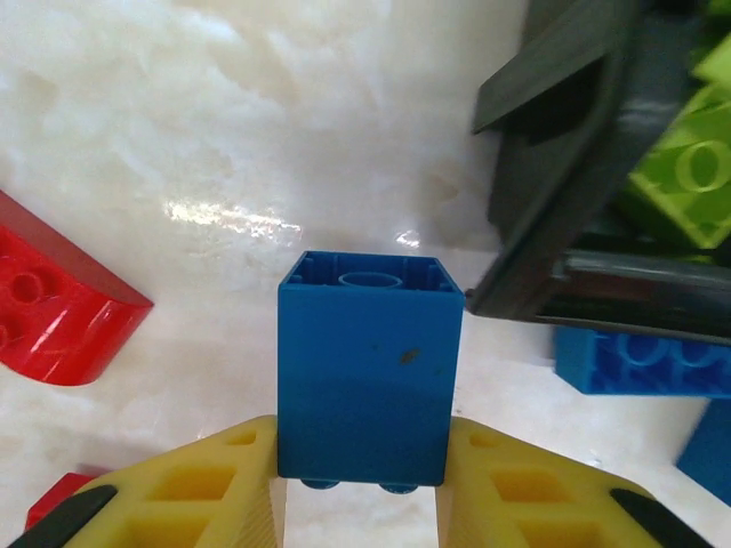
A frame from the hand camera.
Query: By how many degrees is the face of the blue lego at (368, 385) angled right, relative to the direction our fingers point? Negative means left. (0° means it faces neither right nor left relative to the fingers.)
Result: -2
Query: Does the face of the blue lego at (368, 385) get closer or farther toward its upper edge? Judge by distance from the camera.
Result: closer
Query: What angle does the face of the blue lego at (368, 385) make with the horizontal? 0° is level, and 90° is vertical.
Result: 6 deg
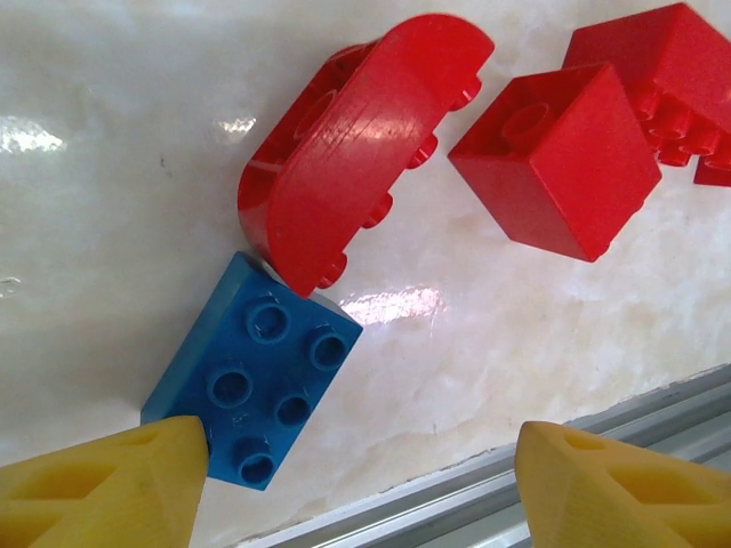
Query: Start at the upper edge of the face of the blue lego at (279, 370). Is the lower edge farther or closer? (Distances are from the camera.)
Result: farther
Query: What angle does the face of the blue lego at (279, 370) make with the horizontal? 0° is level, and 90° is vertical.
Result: 4 deg
